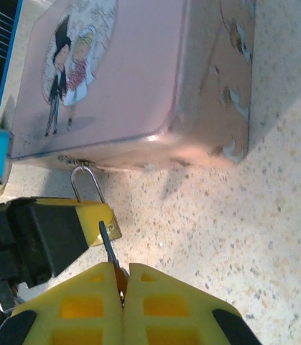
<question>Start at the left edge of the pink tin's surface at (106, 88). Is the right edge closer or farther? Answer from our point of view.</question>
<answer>closer</answer>
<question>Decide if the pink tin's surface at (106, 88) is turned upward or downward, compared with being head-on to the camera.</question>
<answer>upward</answer>
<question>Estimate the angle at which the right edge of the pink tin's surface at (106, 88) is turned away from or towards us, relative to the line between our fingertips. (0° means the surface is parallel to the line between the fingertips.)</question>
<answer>towards us by 46°</answer>
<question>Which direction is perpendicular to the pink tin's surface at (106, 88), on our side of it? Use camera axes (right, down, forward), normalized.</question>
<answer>[-0.66, -0.20, -0.73]</answer>
